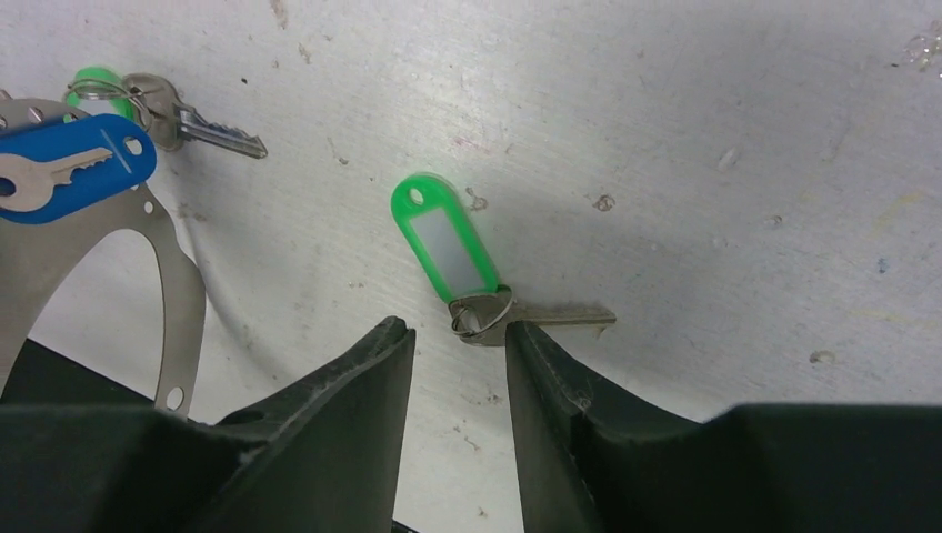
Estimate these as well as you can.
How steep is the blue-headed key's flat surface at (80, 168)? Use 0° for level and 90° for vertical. 75 deg
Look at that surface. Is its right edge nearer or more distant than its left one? more distant
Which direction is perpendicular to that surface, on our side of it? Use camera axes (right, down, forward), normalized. x=0.84, y=0.08, z=-0.53
